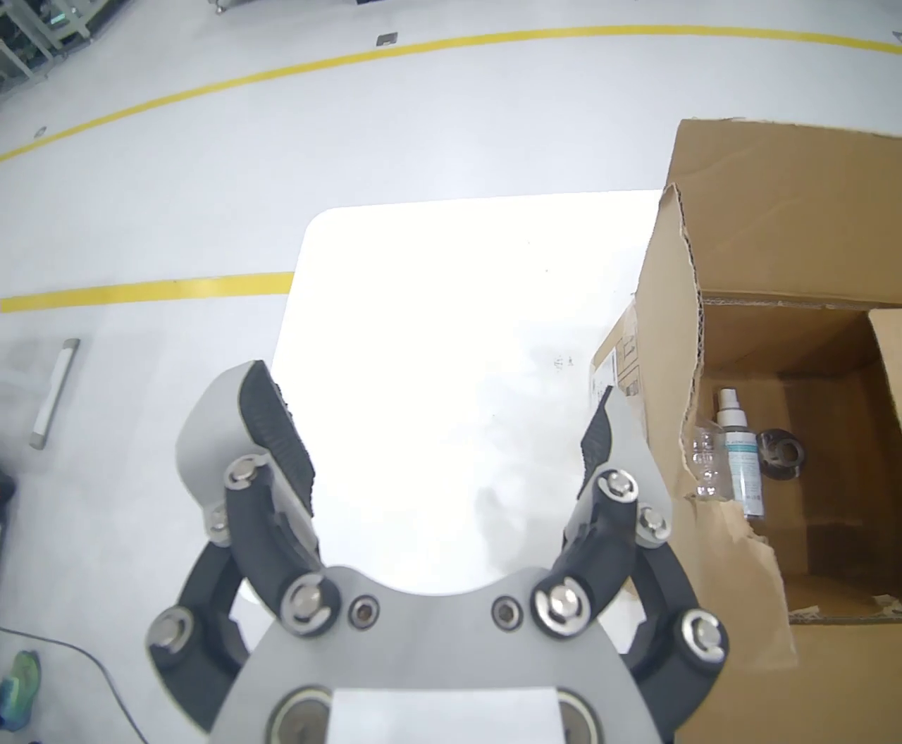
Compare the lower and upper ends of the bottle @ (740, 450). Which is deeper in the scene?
Upper.
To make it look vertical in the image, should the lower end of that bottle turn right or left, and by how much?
Turn it left by 12°.
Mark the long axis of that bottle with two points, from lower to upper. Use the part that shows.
(754, 518) and (726, 388)
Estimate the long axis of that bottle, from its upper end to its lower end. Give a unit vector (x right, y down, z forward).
x=-0.13, y=0.88, z=-0.46
